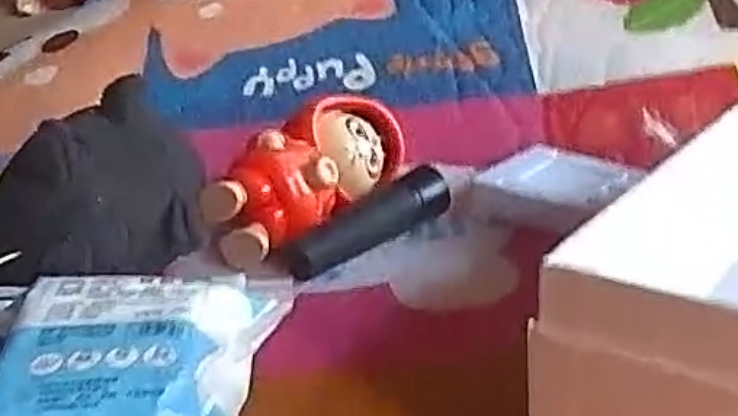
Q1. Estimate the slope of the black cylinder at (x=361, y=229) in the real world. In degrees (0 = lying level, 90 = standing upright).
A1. 4 degrees

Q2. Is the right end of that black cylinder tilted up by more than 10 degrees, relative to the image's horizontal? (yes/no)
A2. yes

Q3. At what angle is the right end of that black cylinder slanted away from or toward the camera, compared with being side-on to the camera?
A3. 33 degrees away

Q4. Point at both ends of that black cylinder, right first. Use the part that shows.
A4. (x=450, y=183) and (x=273, y=276)

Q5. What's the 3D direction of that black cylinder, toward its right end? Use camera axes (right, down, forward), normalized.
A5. [0.74, -0.37, 0.56]

